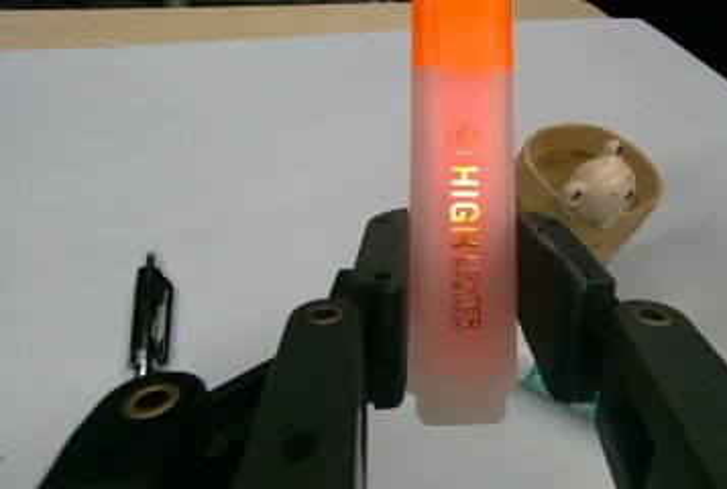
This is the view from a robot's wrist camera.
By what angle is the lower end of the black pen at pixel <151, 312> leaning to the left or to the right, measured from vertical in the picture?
1 degree to the left.

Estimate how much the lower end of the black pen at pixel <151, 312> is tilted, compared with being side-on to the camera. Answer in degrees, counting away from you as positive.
-31

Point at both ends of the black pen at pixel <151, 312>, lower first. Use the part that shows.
<150, 375> and <153, 251>

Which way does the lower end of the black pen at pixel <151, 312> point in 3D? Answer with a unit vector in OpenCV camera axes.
(0.23, 0.79, -0.57)

